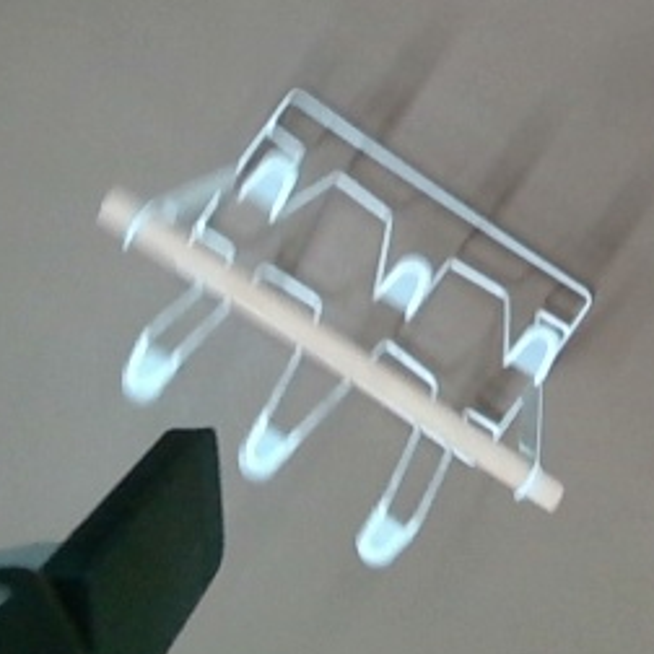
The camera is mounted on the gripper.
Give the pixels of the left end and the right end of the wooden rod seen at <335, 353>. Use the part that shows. <103, 200> and <560, 501>
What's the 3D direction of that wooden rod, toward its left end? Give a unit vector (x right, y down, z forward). x=-0.83, y=-0.56, z=0.02
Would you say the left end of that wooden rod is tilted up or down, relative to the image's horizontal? up
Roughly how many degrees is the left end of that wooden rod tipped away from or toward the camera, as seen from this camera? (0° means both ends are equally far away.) 0°
